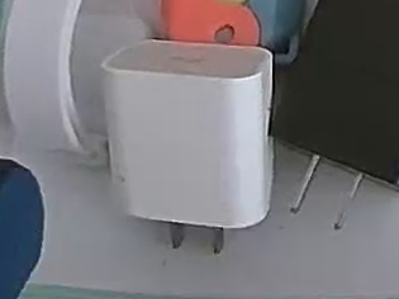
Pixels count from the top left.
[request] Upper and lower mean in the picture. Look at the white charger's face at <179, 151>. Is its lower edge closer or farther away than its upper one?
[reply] Farther away.
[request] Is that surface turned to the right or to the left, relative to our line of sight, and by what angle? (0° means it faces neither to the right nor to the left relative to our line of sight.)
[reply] 16° left.
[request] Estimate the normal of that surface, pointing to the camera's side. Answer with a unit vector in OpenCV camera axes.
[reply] x=-0.23, y=0.41, z=-0.89
